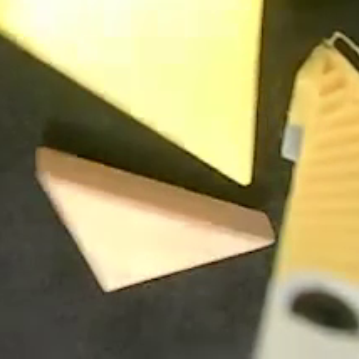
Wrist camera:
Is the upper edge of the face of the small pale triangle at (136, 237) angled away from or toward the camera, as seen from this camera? toward the camera
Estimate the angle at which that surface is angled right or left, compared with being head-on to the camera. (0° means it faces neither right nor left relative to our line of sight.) 2° right
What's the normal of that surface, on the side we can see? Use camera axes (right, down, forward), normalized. x=0.07, y=0.72, z=-0.69
